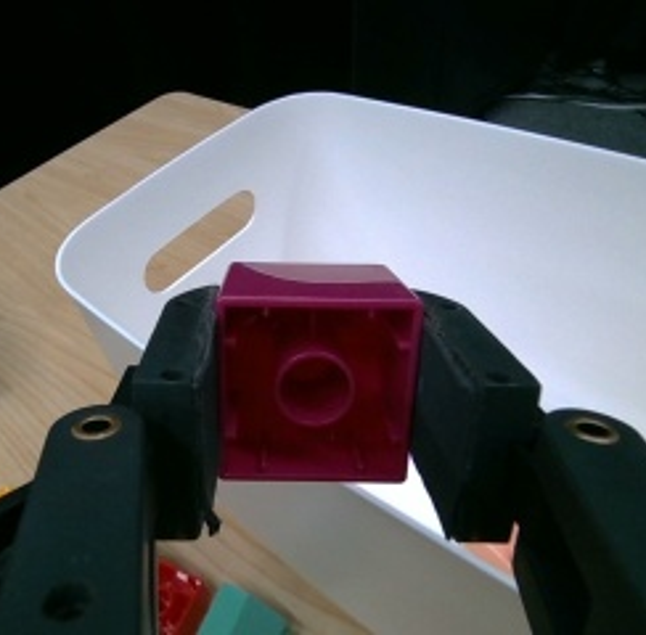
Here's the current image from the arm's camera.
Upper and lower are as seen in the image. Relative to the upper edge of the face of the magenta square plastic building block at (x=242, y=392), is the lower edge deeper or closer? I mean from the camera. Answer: deeper
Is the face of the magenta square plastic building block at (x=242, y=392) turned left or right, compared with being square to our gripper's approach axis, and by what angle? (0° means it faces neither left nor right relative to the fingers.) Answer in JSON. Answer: {"direction": "none", "degrees": 0}
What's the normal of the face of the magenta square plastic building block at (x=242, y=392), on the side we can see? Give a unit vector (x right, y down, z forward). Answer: [0.11, 0.20, -0.97]
